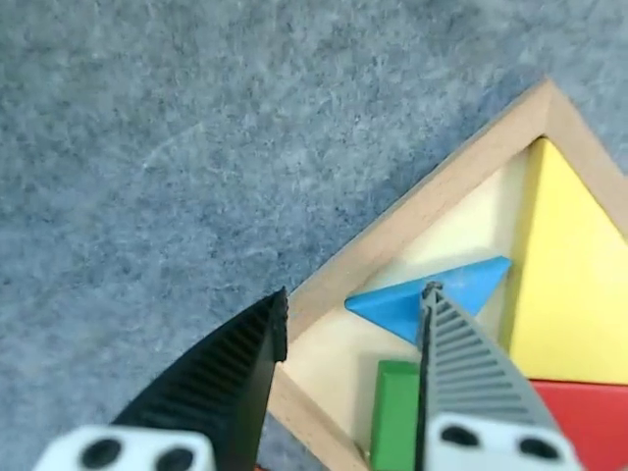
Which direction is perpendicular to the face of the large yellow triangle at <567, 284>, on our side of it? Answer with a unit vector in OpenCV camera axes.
(-0.04, 0.23, -0.97)

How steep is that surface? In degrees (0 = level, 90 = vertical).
0 deg.

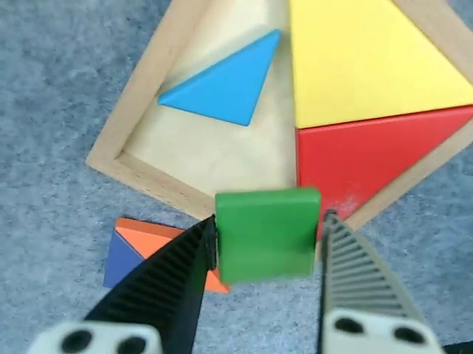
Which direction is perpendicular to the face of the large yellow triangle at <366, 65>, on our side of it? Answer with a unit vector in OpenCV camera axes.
(0.00, 0.58, -0.81)

